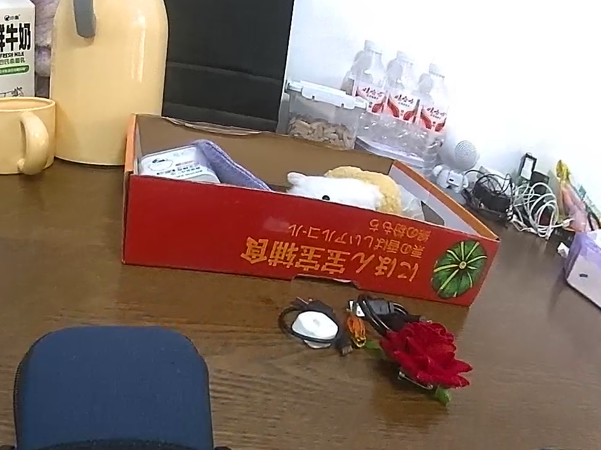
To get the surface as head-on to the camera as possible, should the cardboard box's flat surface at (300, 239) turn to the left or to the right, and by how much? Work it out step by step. Normal (right, down, forward): x=0.26, y=0.46, z=-0.85
Result: Turn it 17 degrees left
